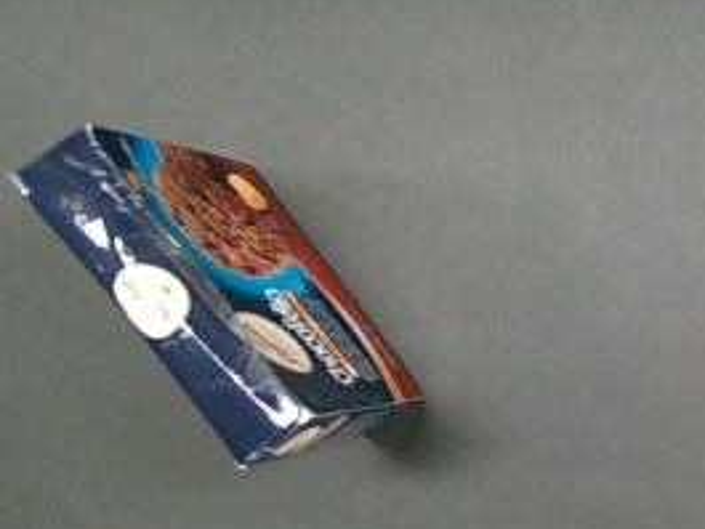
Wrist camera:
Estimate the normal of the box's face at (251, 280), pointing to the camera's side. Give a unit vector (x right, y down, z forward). [0.72, -0.59, -0.36]
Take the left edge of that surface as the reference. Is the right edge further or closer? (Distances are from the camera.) further
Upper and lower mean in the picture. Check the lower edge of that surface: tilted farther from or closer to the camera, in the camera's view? closer
